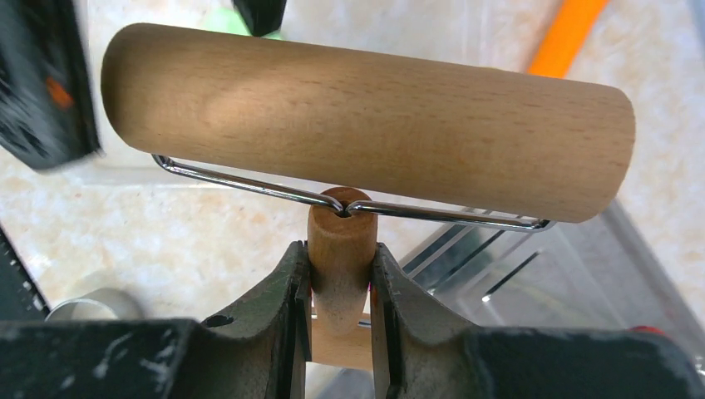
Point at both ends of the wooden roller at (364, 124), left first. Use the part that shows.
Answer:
(101, 85) and (628, 167)
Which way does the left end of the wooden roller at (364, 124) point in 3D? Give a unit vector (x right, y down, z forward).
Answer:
x=-0.98, y=-0.17, z=0.06
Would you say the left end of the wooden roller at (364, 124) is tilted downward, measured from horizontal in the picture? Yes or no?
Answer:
No
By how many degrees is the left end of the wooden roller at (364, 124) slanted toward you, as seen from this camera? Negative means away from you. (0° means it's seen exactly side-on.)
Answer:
-5
